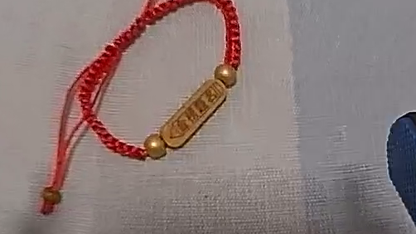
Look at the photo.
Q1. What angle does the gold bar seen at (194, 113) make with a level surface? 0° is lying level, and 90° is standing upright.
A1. 1°

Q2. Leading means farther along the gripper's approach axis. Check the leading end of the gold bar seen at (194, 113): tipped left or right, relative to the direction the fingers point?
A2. right

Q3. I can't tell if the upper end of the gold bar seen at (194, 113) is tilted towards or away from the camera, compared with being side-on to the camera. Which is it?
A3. away from the camera

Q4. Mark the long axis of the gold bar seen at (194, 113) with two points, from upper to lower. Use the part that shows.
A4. (222, 82) and (165, 144)

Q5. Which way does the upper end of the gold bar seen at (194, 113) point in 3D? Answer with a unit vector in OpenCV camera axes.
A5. (0.64, -0.72, 0.25)

